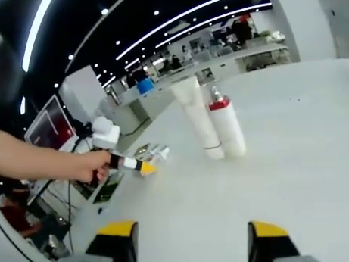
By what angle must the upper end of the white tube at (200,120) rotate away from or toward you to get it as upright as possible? Turn it toward me by 2 degrees
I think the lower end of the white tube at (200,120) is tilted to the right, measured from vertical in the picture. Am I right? Yes
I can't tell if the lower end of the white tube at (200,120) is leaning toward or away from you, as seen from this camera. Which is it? Away
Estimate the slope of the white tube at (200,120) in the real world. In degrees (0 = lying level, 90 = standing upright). 88 degrees
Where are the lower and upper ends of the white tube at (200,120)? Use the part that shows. (217,159) and (182,80)
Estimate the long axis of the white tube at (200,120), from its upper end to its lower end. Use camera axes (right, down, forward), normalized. [0.44, 0.83, 0.34]
